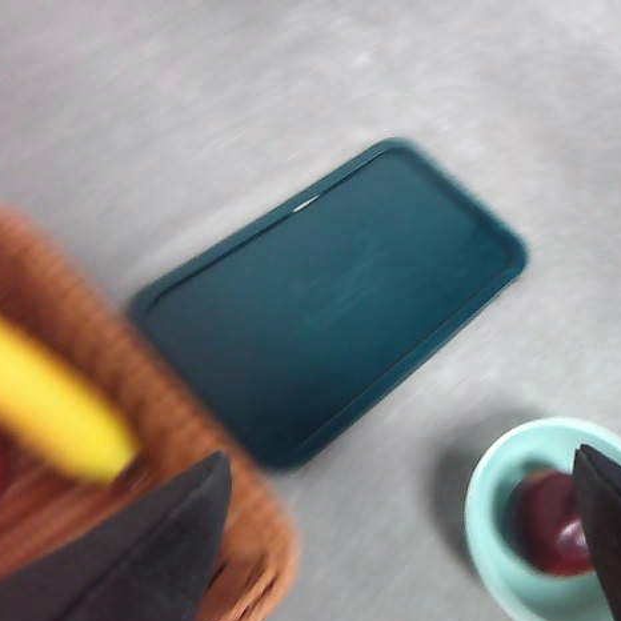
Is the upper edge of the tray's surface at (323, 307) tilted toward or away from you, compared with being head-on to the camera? away
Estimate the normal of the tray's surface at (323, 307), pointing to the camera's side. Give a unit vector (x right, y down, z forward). [0.02, -0.46, -0.89]
